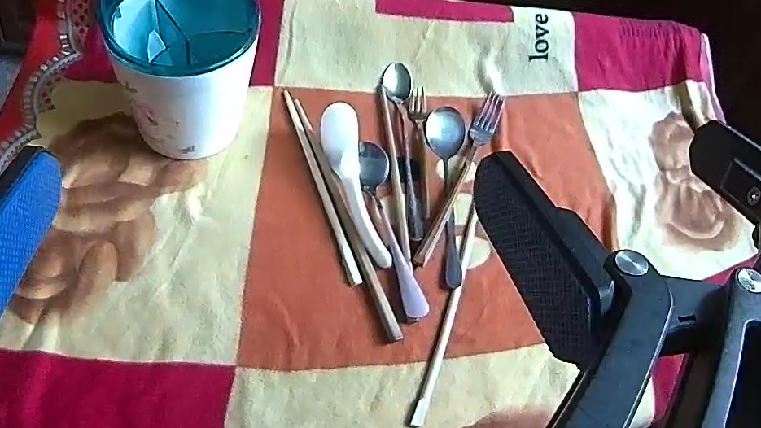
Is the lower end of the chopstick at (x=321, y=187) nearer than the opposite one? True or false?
True.
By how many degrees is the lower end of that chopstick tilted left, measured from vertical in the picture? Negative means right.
-20
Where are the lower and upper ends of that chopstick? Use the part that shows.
(x=357, y=285) and (x=285, y=89)
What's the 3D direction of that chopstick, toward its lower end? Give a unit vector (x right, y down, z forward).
(0.37, 0.84, -0.40)
